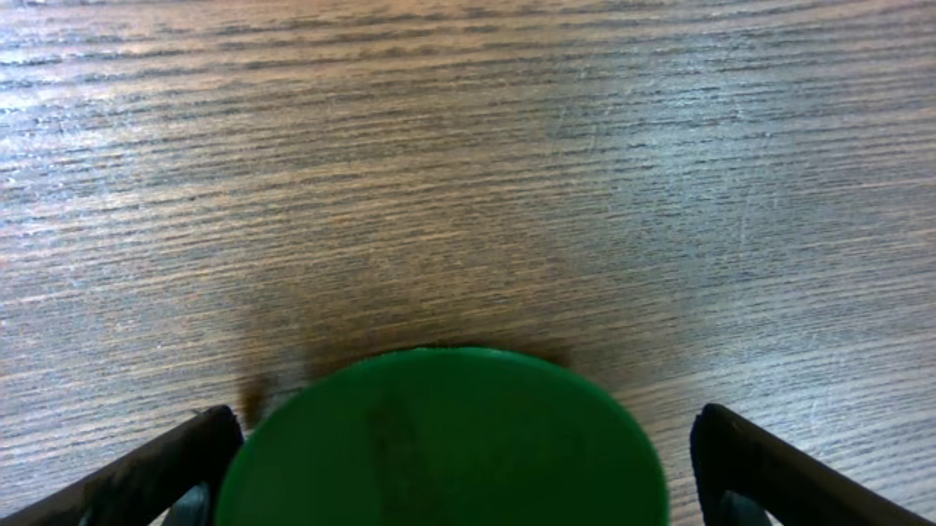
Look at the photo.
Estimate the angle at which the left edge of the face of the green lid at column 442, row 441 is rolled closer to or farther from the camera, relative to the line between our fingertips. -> 8 degrees closer to the camera
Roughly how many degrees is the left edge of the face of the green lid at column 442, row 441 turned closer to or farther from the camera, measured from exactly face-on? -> 5 degrees closer to the camera
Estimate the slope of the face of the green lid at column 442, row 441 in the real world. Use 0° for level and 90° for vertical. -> 36 degrees
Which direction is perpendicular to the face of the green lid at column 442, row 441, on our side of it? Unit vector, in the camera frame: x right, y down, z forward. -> [0.14, -0.31, -0.94]
